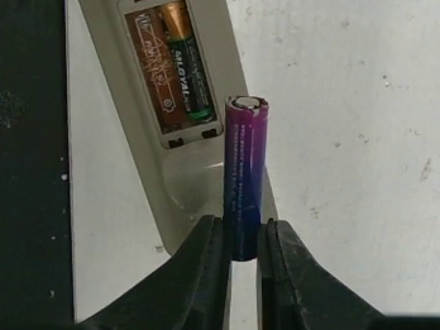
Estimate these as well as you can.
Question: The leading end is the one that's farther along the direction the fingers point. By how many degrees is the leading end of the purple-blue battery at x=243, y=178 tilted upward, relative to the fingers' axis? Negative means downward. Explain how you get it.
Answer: Ends: upper x=245, y=97; lower x=242, y=260
Axis, lower to upper (right, down, forward): [0.00, -0.92, -0.38]
Fingers: [0.04, -0.77, 0.63]
Result: 62

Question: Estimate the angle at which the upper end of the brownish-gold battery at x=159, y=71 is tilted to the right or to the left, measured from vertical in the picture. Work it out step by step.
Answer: Ends: upper x=141, y=10; lower x=176, y=129
Result: Left by 17°.

